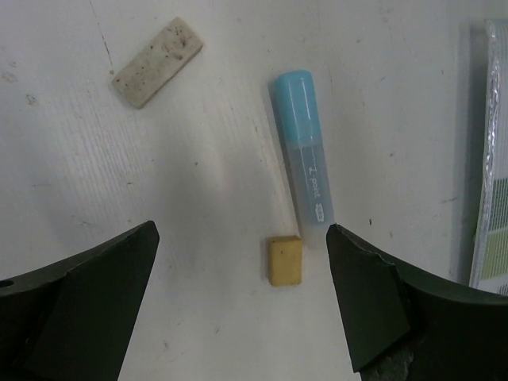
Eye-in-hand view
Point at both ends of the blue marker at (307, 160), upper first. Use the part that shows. (291, 71) and (321, 246)
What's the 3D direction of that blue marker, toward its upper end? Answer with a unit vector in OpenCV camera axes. [-0.22, -0.92, -0.32]
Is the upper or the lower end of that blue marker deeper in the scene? lower
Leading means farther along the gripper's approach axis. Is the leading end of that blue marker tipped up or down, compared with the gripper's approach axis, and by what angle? up by 59 degrees
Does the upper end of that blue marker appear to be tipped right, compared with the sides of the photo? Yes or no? no
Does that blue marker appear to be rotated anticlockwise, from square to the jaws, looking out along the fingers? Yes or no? yes
